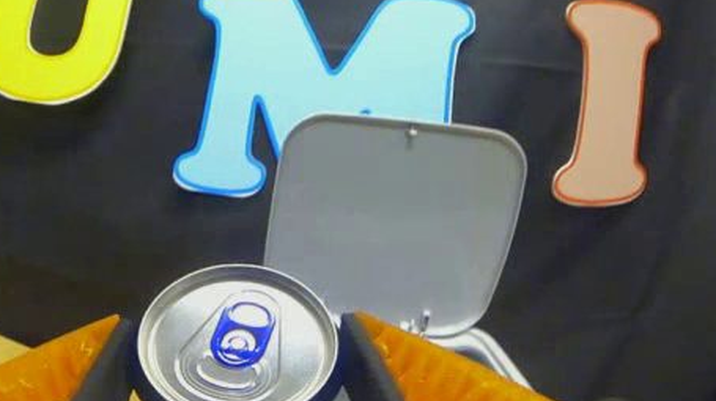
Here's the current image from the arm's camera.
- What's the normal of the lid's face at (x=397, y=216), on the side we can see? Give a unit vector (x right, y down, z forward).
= (-0.02, 0.30, -0.95)
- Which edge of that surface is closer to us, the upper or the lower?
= The upper edge.
